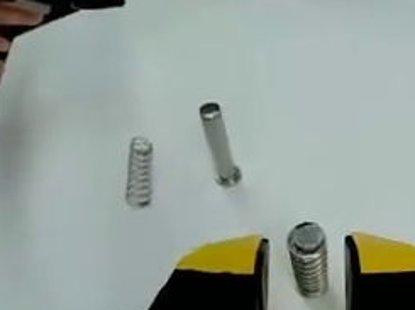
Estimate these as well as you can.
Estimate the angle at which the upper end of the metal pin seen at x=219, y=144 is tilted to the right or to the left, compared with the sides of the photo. To the left by 15 deg.
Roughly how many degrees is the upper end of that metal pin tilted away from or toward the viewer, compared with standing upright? Toward the viewer by 1 deg.
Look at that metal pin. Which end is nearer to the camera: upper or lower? The upper end.
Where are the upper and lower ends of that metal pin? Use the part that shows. x=208, y=103 and x=230, y=185
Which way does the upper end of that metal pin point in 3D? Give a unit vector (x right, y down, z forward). [-0.20, -0.67, -0.72]
